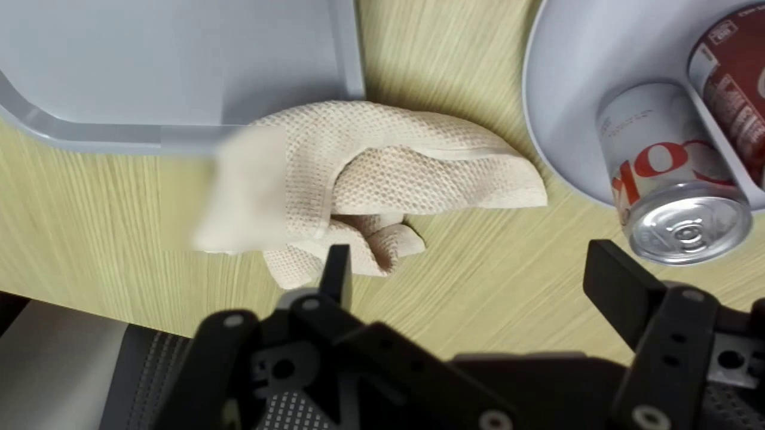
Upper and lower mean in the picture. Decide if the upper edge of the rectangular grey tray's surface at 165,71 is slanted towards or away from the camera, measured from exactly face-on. towards the camera
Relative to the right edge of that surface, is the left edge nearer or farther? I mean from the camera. farther
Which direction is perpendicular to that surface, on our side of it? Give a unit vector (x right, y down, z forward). x=-0.13, y=0.73, z=-0.68
